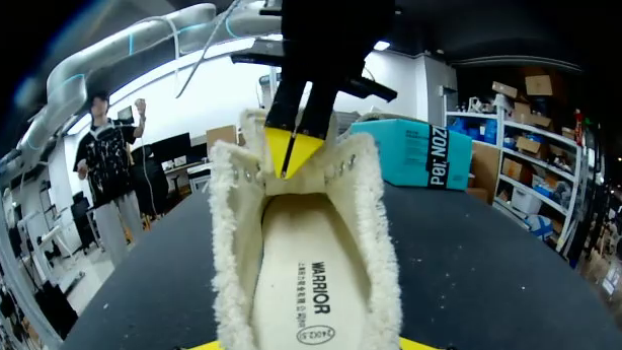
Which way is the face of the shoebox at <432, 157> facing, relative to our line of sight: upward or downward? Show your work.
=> Normal (right, down, forward): (0.10, 0.20, -0.98)
Result: down
